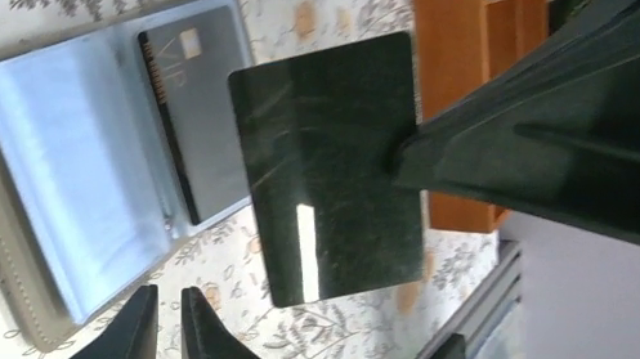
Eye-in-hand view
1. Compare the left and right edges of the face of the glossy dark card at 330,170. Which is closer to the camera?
Left
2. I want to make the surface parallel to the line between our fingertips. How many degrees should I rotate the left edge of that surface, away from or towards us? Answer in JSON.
{"turn": "away", "degrees": 1}
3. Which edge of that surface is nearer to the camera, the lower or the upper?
Upper
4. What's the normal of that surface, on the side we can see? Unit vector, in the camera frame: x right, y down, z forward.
x=0.24, y=0.30, z=-0.92
